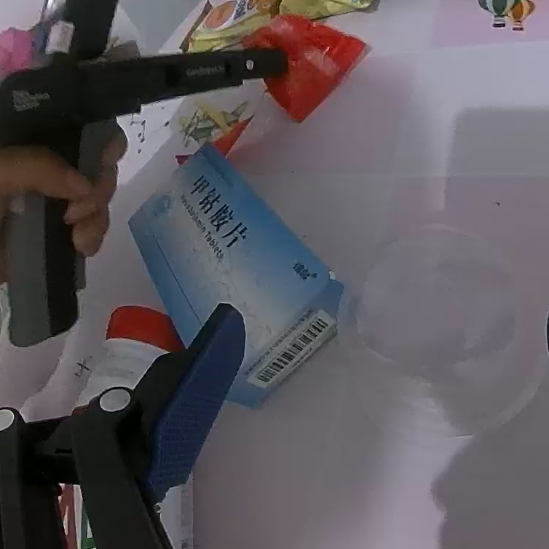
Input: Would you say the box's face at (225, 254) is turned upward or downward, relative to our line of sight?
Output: Up.
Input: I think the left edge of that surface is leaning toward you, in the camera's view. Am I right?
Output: No.
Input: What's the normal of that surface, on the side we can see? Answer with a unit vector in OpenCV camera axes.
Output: [-0.49, -0.40, -0.77]
